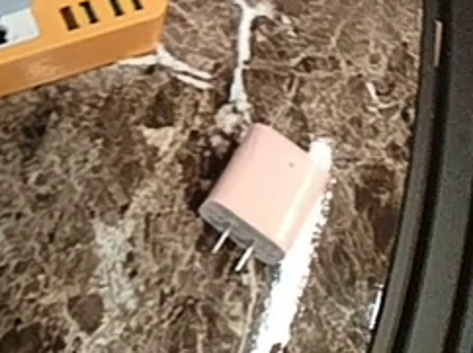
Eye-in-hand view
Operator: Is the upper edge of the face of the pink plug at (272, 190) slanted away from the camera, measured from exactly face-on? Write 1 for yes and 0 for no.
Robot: 1
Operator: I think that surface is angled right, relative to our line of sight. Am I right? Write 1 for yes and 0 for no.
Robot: 1
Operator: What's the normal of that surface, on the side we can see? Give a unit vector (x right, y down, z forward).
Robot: x=0.29, y=-0.30, z=-0.91
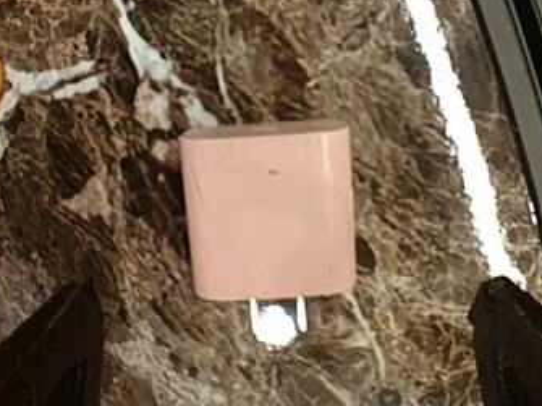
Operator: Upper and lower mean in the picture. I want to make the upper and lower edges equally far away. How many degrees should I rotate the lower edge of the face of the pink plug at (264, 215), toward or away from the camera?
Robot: turn it 16 deg toward the camera
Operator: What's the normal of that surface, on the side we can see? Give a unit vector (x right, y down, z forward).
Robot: x=0.00, y=0.26, z=-0.97
